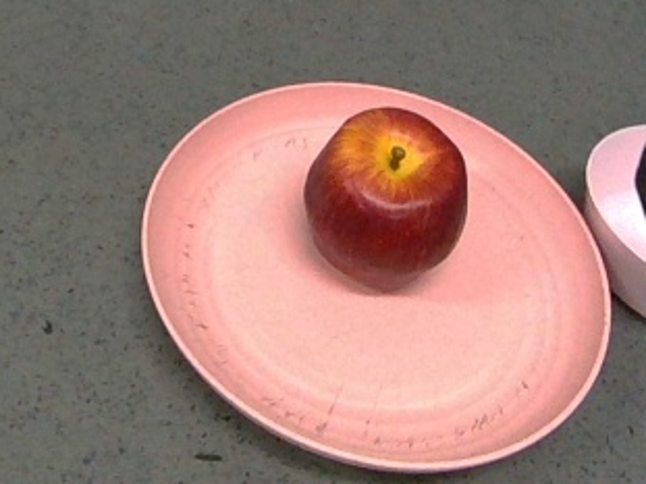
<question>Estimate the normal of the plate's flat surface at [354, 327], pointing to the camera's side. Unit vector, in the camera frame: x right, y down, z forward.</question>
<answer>(0.13, -0.61, -0.78)</answer>
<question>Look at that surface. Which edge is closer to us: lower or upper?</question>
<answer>lower</answer>
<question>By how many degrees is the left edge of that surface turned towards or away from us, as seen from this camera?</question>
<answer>towards by 11°</answer>
